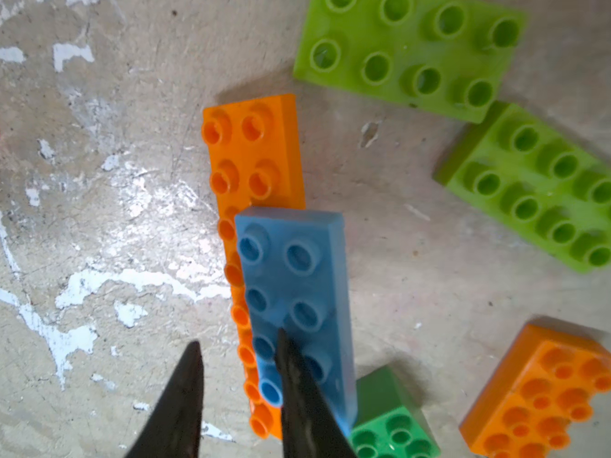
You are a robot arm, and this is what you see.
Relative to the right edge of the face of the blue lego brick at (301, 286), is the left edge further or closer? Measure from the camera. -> Further.
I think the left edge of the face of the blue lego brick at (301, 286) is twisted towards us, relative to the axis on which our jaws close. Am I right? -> No.
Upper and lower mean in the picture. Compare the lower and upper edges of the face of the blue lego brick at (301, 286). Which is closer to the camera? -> Upper.
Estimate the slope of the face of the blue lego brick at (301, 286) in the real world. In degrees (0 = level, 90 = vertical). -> 26 degrees.
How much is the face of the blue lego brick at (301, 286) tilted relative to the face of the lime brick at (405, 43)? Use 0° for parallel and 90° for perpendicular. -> 26 degrees.
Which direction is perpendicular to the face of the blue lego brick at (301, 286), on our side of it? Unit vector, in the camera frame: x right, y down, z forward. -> [-0.33, 0.36, -0.87]
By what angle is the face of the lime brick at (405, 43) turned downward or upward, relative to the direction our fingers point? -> Up by 8 degrees.
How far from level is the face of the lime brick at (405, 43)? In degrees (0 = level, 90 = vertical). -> 0 degrees.
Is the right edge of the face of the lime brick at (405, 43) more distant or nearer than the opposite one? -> More distant.
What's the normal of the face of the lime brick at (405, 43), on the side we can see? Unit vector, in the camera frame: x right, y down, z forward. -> [0.12, 0.44, -0.89]
